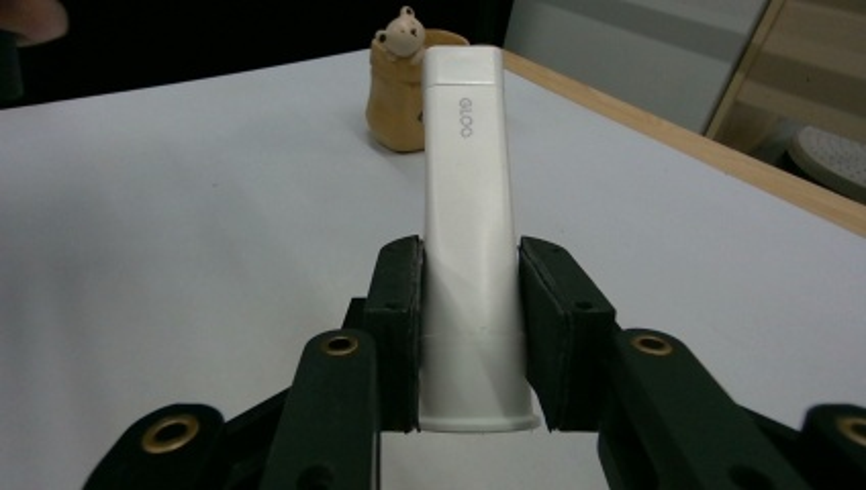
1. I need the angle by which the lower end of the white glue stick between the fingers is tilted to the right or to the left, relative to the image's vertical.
to the right by 3 degrees
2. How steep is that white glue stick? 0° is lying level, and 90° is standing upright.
30 degrees
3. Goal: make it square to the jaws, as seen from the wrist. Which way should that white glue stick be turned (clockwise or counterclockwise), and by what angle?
turn it clockwise by 1 degree
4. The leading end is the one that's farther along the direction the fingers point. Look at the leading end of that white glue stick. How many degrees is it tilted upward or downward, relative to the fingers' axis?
upward by 53 degrees
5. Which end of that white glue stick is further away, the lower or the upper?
the upper end
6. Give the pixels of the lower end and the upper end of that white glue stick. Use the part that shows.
(477, 432) and (460, 45)
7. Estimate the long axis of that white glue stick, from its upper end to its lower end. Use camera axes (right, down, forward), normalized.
[0.02, 0.95, -0.32]
